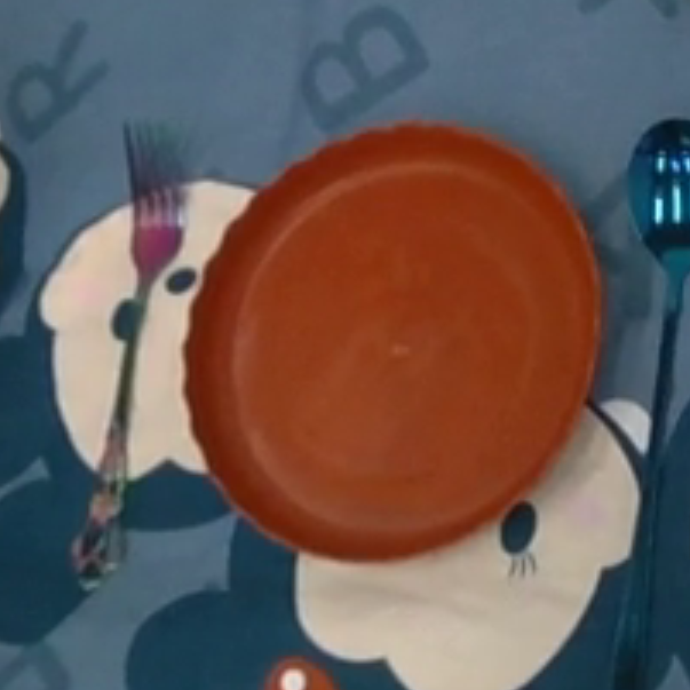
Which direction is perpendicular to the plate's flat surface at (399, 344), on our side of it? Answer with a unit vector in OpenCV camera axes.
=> [-0.44, -0.28, -0.85]
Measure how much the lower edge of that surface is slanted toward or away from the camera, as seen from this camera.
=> 18 degrees toward
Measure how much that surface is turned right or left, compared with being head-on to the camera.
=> 25 degrees left
